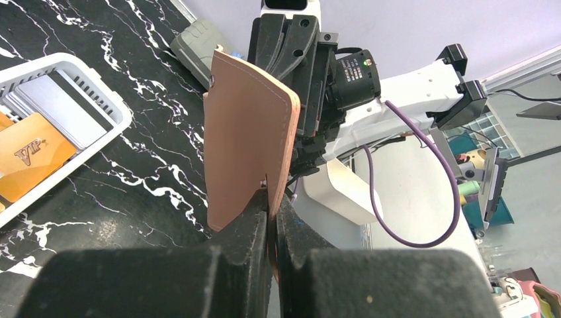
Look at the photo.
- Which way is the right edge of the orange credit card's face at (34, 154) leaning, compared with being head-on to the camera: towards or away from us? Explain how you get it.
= Normal (right, down, forward): x=0.86, y=-0.35, z=-0.37
Result: Away.
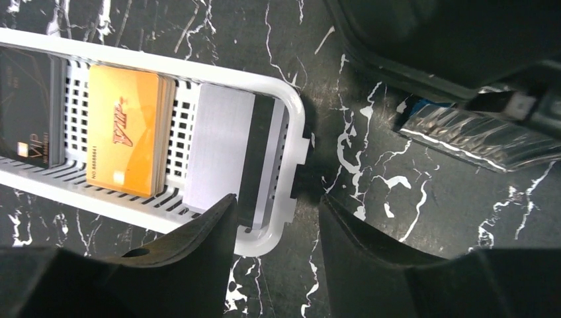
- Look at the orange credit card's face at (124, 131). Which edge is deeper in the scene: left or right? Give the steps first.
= Normal (right, down, forward): x=-0.20, y=0.16, z=-0.97
Result: Left.
